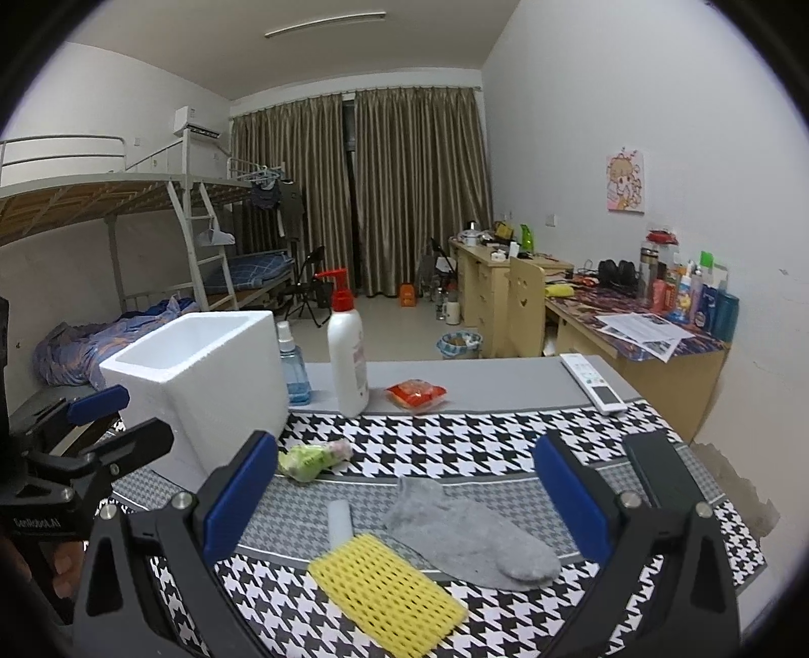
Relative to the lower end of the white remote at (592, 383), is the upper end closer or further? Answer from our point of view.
further
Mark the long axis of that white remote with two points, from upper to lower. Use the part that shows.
(563, 351) and (619, 416)
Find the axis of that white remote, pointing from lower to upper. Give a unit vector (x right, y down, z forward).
x=0.05, y=-0.36, z=0.93
